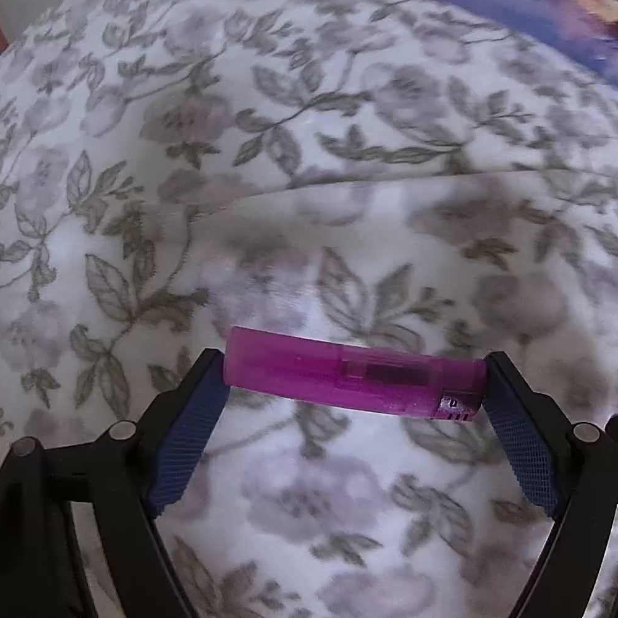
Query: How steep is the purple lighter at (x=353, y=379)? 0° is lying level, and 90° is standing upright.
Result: 1 deg.
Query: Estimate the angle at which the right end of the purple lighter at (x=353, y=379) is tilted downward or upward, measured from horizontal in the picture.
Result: Down by 9 deg.
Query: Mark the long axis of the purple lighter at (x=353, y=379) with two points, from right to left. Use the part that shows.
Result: (x=483, y=395) and (x=224, y=353)
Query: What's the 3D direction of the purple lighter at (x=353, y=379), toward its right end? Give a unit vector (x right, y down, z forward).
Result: [0.98, 0.18, -0.09]
